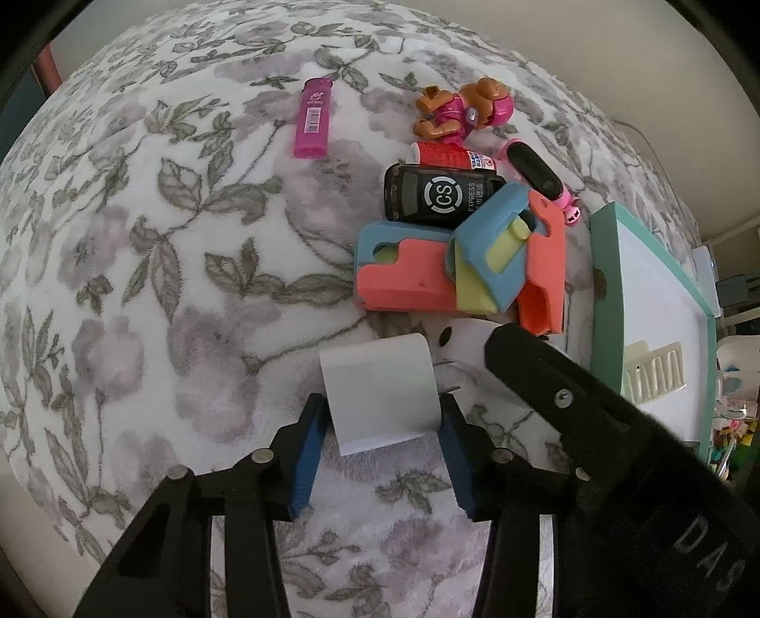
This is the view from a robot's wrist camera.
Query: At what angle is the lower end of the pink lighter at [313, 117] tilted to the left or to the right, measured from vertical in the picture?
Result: left by 8°
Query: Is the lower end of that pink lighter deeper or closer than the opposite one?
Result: closer
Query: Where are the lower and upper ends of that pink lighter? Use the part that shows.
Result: [308, 158] and [319, 77]
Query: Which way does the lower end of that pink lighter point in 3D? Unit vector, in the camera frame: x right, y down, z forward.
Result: x=0.05, y=0.98, z=-0.20
